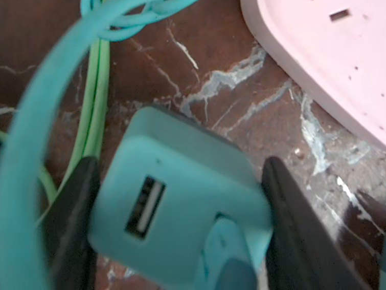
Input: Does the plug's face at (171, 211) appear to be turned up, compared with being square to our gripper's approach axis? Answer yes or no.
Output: Yes.
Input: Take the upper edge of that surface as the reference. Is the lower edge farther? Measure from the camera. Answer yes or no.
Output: Yes.
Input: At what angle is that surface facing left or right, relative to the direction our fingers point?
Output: 1° right.
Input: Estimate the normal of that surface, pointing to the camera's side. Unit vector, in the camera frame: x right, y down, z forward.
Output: [0.04, 0.22, -0.97]
